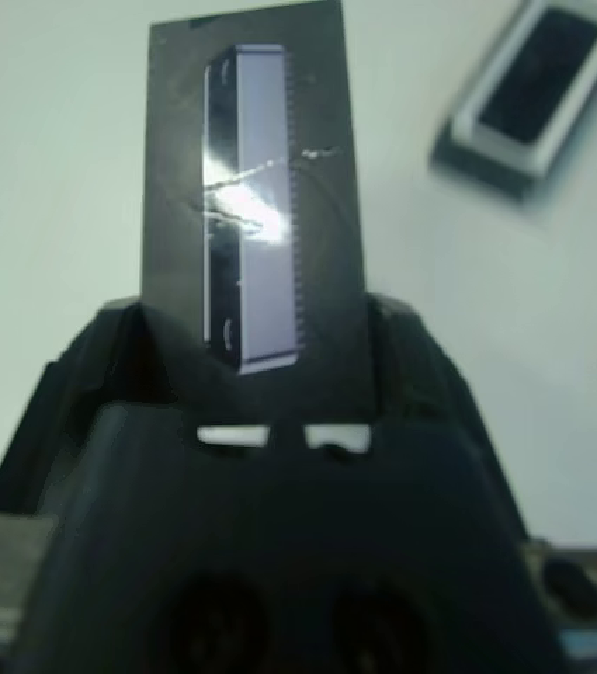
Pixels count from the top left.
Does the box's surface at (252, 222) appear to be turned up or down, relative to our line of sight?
up
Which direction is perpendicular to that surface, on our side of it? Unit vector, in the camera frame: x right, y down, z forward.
x=-0.01, y=-0.15, z=-0.99
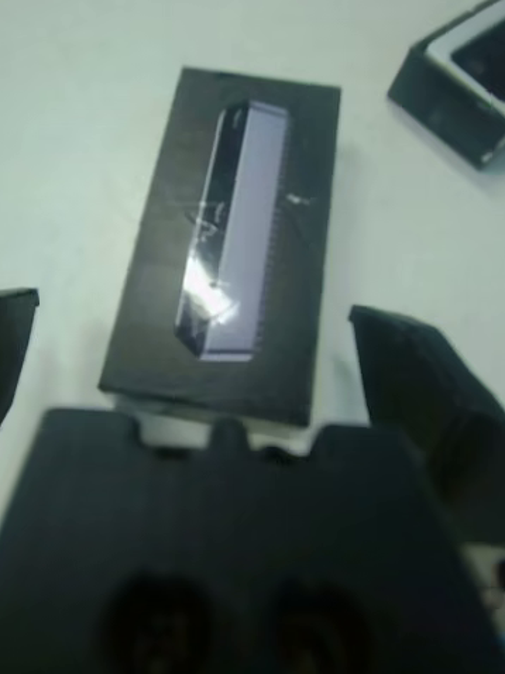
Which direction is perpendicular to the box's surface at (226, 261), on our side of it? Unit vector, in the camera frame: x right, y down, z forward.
x=0.11, y=-0.33, z=-0.94
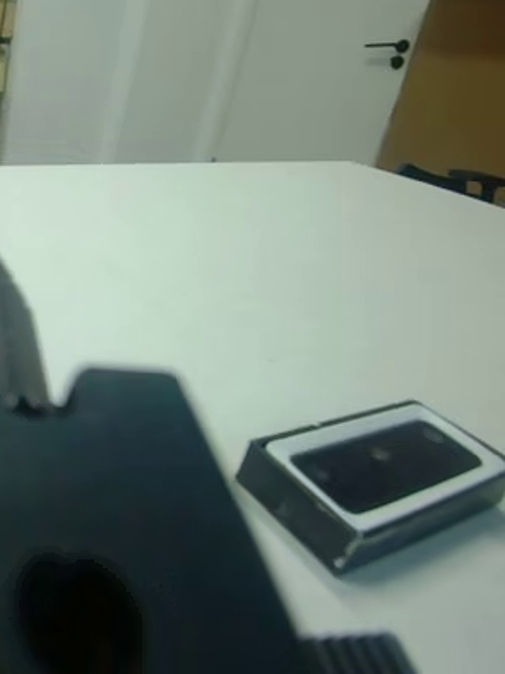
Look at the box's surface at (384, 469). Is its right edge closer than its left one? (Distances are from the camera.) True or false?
false
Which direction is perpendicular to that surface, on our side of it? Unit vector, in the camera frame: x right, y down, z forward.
x=0.31, y=-0.84, z=-0.44
